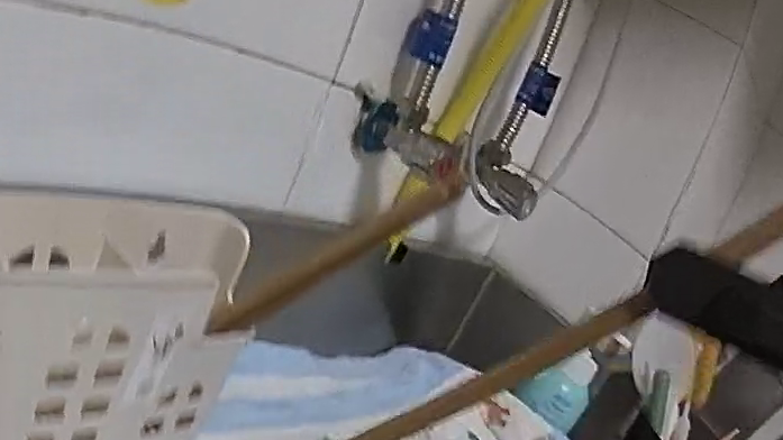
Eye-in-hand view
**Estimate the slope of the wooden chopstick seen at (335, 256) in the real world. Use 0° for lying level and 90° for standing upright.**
60°

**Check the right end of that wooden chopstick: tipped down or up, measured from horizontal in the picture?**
up

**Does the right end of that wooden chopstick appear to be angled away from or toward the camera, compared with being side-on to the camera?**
toward the camera

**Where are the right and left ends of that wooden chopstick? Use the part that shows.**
(460, 180) and (208, 335)

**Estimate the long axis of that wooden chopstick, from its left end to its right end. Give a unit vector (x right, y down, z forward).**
(0.82, -0.51, -0.28)

